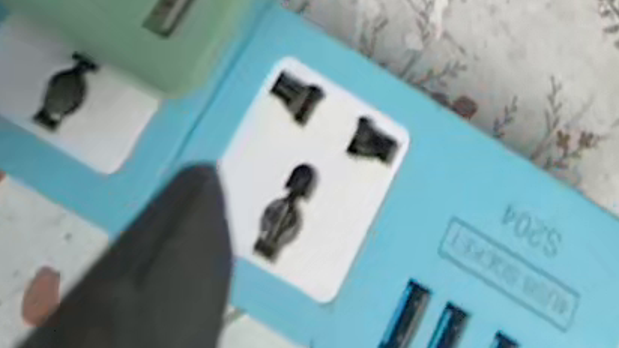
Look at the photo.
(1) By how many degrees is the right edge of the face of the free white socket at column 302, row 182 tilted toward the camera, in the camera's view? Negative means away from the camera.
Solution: -8
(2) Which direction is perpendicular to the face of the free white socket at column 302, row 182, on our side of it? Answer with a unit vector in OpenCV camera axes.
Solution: (0.14, 0.06, -0.99)
